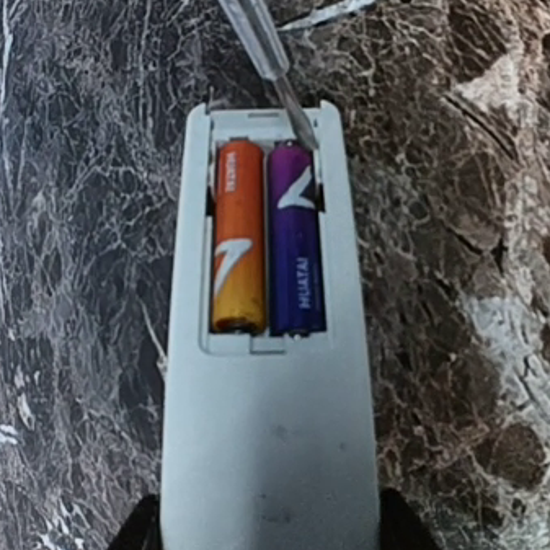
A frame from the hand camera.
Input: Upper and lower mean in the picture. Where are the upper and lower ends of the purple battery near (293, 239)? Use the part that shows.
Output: (287, 144) and (299, 335)
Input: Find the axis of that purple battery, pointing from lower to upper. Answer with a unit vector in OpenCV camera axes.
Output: [-0.04, -0.89, 0.46]
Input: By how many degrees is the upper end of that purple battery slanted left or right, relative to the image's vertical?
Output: left by 4°
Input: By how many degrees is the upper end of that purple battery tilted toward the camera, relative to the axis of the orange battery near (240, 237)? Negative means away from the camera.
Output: 1
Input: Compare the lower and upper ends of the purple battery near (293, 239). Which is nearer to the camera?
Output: lower
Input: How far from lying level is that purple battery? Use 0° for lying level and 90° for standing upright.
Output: 25°
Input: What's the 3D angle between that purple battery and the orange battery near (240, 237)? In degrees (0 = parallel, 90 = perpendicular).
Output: 1°
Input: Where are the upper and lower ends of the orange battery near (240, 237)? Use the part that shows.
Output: (241, 141) and (238, 333)
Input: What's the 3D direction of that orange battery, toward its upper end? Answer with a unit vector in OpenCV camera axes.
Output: [-0.02, -0.88, 0.47]
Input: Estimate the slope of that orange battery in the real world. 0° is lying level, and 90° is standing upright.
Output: 26°
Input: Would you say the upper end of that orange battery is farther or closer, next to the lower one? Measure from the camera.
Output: farther
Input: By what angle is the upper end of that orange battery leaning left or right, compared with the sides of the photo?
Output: right by 1°
